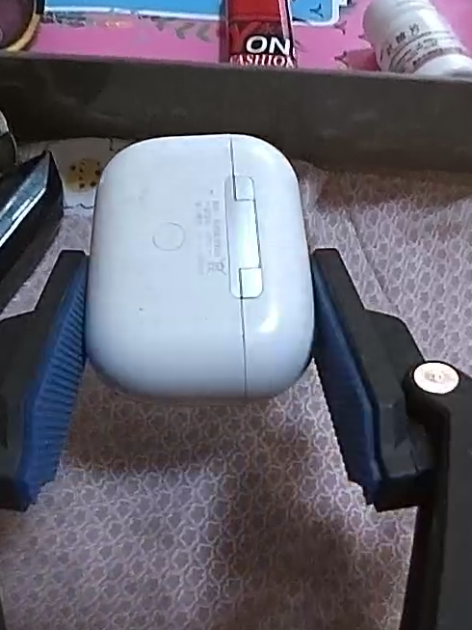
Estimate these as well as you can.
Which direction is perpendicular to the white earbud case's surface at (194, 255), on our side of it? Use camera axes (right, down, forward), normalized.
x=-0.02, y=-0.35, z=-0.94
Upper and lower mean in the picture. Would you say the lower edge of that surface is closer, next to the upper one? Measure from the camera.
Yep
